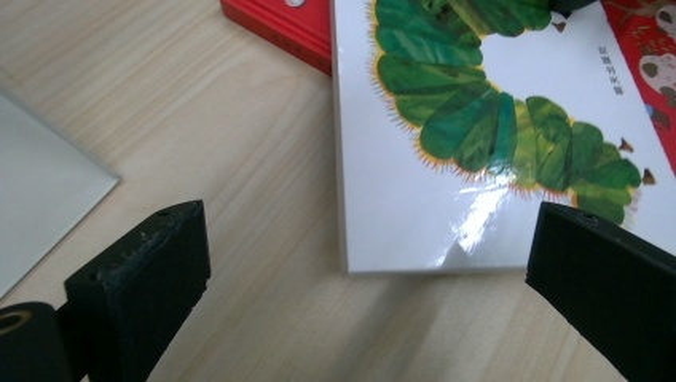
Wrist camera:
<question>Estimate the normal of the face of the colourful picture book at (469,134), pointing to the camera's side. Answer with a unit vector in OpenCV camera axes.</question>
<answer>(0.13, -0.34, -0.93)</answer>
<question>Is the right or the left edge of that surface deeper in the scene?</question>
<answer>Right</answer>
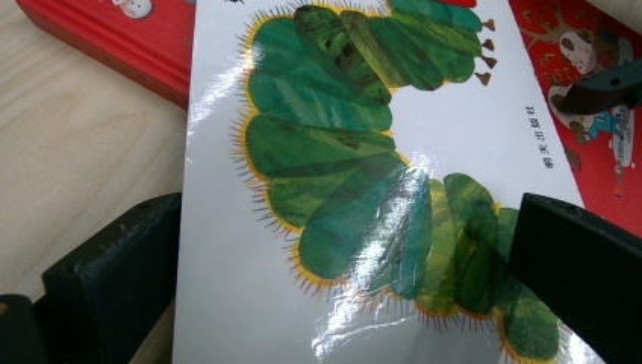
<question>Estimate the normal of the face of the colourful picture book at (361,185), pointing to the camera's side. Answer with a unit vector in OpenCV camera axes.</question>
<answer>(0.24, -0.35, -0.91)</answer>
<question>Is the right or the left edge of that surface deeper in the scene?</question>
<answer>Right</answer>
